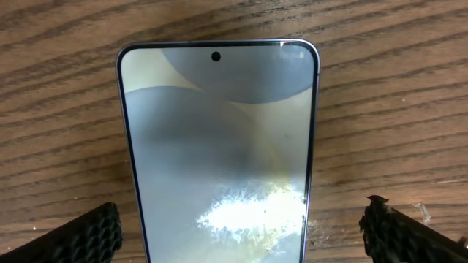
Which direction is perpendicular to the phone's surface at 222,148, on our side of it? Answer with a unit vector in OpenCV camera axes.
x=0.00, y=0.29, z=-0.96
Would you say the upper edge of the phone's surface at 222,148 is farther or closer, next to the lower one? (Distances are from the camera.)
Closer.
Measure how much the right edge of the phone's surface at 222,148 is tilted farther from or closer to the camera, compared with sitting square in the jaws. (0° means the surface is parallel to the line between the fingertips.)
0 degrees.
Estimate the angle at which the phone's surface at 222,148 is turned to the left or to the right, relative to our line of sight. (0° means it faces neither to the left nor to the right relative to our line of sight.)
3 degrees left.
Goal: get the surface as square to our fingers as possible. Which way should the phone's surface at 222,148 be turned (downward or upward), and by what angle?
Turn it 9 degrees down.
